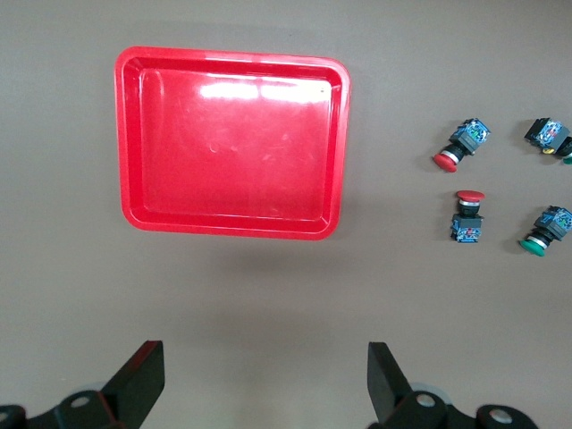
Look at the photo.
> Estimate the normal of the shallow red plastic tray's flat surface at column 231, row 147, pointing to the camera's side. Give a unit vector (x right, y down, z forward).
(-0.01, 0.22, -0.98)
